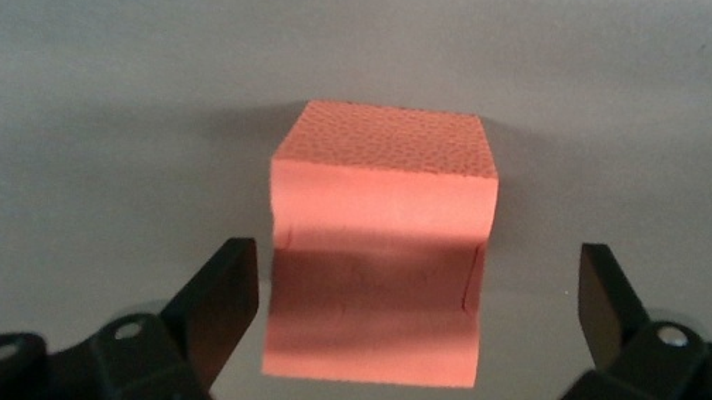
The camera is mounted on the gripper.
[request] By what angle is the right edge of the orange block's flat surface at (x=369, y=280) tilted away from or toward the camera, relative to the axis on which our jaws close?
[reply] away by 3°
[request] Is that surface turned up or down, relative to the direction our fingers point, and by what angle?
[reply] down by 5°
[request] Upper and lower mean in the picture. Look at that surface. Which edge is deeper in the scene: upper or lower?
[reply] lower
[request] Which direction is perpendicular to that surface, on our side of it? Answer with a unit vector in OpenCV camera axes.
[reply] [-0.12, 0.39, -0.91]
